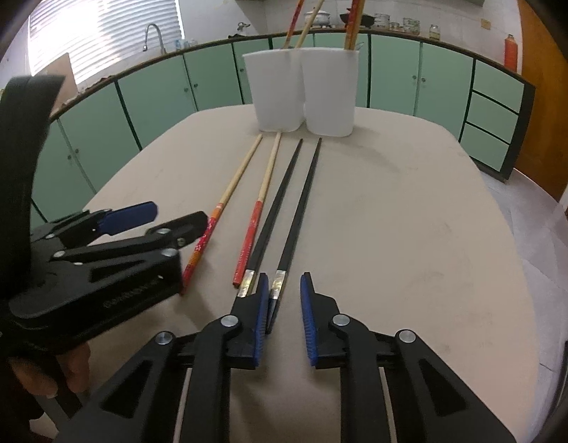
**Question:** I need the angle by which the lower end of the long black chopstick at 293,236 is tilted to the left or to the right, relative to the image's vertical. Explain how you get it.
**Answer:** Ends: lower 263,333; upper 320,137
Result: left by 16 degrees

